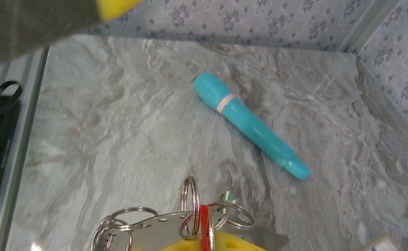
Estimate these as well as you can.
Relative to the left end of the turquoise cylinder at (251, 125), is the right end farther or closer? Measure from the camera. Closer
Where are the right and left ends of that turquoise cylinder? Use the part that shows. (307, 177) and (197, 76)
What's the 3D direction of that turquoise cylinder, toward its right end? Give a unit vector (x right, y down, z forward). [0.69, 0.66, -0.30]
